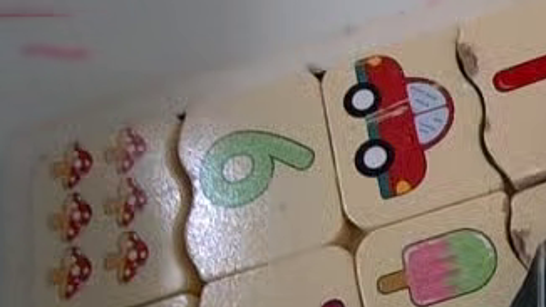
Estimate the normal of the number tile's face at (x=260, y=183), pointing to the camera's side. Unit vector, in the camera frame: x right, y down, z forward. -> (-0.45, -0.42, -0.79)
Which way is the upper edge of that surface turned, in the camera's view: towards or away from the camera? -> away from the camera
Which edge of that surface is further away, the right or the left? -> the left edge
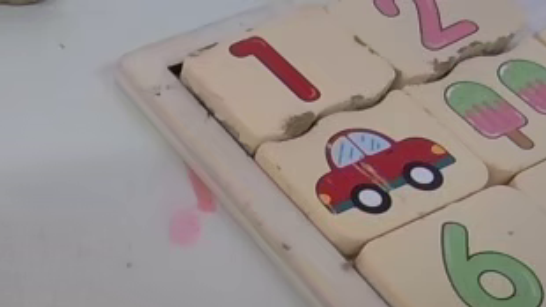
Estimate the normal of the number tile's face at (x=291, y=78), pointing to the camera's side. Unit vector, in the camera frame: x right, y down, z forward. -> (0.26, -0.72, -0.64)
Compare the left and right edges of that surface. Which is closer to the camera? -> the left edge
